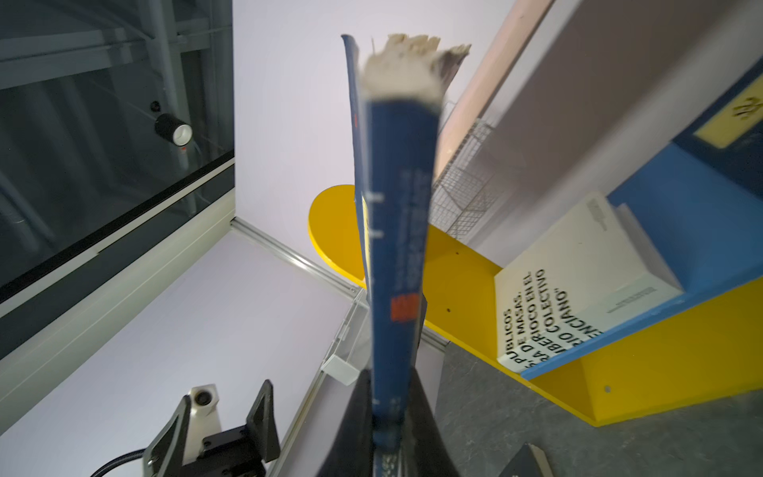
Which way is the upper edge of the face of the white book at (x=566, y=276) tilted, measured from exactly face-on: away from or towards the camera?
Away.
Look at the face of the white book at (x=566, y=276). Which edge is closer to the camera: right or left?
Right.
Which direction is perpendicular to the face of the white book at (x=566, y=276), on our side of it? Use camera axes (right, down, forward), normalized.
[-0.89, -0.46, -0.04]
